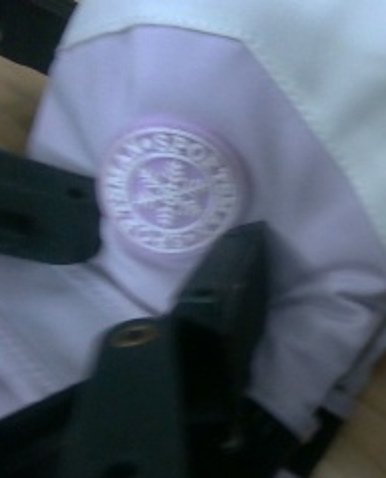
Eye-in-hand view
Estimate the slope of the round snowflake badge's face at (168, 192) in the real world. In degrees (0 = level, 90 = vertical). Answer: 39 degrees
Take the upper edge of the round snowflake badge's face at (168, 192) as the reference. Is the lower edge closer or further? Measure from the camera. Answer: further
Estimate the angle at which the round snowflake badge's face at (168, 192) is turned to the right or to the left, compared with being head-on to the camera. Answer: left by 14 degrees
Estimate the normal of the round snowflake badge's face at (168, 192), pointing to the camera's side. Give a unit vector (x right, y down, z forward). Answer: x=-0.18, y=0.26, z=-0.95
